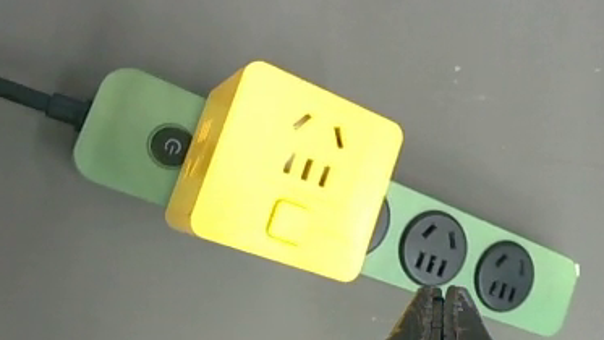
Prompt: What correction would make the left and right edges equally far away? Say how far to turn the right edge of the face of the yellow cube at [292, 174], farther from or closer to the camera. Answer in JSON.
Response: {"turn": "closer", "degrees": 17}

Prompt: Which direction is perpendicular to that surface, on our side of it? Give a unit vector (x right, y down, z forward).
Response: x=0.30, y=-0.03, z=-0.95

